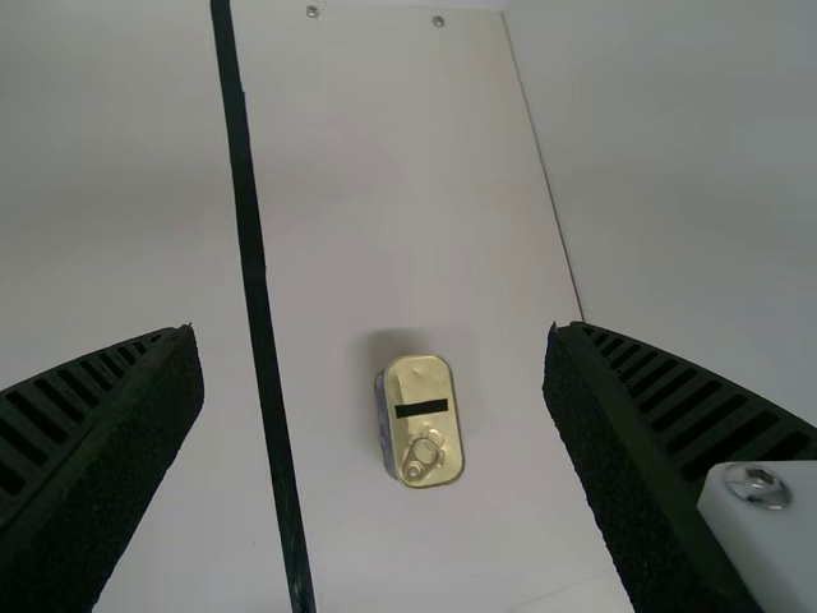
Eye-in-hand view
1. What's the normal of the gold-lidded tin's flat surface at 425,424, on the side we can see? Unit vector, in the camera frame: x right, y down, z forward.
x=0.27, y=-0.25, z=-0.93
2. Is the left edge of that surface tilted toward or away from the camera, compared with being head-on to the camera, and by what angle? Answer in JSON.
{"direction": "toward", "degrees": 17}
